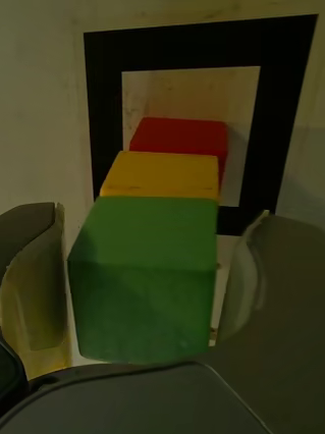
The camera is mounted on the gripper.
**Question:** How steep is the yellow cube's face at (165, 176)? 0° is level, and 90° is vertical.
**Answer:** 89 degrees.

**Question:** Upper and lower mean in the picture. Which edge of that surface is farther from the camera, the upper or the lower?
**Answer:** The upper edge.

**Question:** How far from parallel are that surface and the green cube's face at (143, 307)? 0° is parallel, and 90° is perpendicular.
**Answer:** 81 degrees.

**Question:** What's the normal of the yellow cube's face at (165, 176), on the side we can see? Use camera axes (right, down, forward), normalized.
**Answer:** x=0.06, y=-0.86, z=-0.51

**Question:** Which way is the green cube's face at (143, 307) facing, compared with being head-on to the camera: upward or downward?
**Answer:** Downward.

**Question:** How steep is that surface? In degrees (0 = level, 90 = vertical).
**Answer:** 8 degrees.

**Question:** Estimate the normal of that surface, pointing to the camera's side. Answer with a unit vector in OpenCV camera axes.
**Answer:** x=-0.03, y=0.37, z=-0.93

